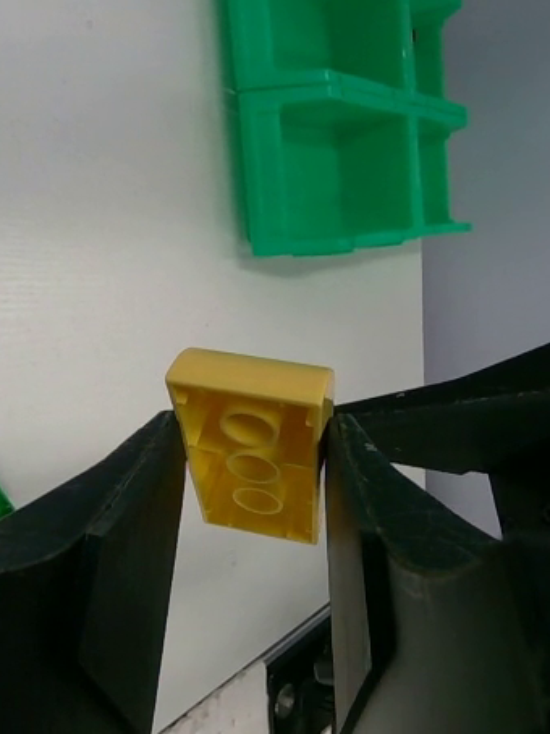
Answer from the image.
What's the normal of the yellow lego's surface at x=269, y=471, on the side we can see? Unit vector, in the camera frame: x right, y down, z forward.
[-0.20, 0.72, -0.66]

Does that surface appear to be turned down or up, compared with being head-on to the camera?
down

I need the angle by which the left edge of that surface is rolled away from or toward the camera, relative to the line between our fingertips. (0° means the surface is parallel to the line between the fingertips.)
11 degrees away

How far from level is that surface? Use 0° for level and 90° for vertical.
74 degrees

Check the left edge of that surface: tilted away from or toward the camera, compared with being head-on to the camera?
away

